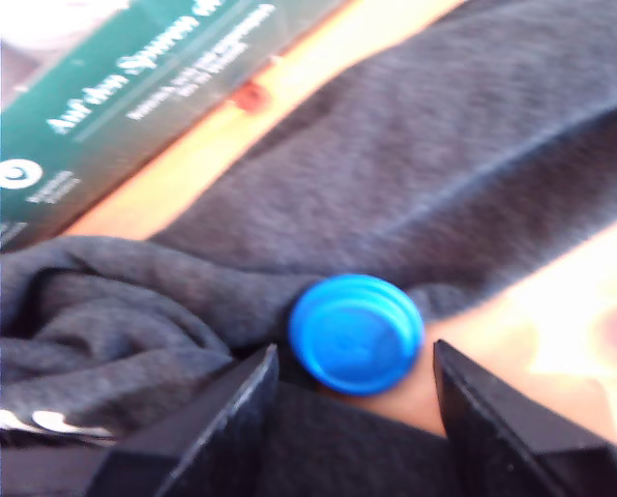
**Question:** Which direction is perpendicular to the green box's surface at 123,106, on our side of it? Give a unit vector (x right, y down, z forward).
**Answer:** [0.50, 0.79, -0.36]

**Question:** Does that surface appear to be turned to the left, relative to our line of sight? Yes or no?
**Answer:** no

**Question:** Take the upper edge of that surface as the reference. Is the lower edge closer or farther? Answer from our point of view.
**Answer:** farther

